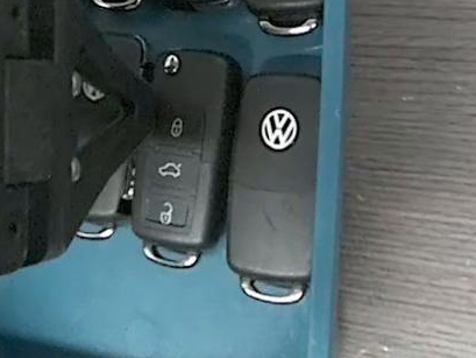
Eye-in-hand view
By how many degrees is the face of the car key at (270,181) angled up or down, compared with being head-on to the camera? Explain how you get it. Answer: Normal (right, down, forward): x=-0.46, y=-0.09, z=-0.88
Result: up by 5°
